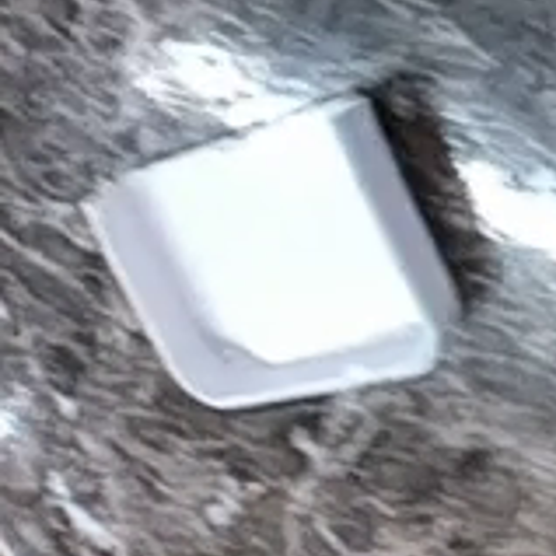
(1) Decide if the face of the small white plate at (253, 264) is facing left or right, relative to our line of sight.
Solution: Left.
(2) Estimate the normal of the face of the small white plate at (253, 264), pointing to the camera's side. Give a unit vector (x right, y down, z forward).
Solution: x=-0.66, y=0.28, z=-0.70
